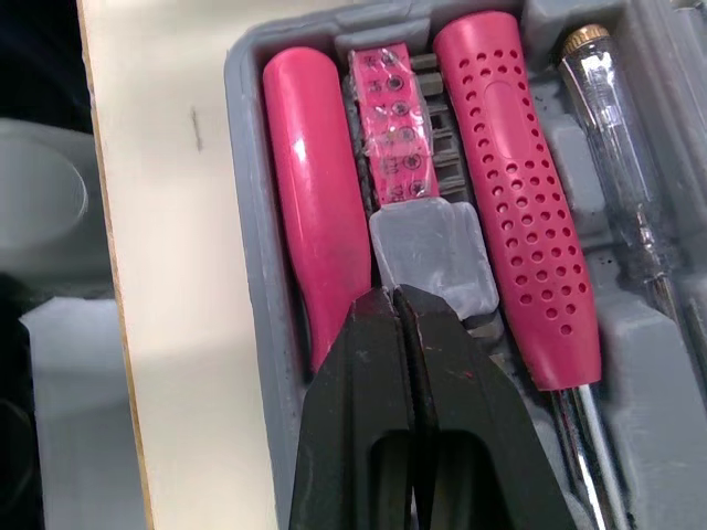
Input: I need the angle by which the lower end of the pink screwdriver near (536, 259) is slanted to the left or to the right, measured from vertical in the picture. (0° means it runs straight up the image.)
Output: Right by 15 degrees
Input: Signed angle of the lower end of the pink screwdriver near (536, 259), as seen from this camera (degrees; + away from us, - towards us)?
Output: -6
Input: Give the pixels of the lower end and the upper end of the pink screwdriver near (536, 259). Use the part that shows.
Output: (608, 529) and (468, 14)
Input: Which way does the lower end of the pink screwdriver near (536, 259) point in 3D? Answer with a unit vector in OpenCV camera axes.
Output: (0.20, 0.97, -0.16)
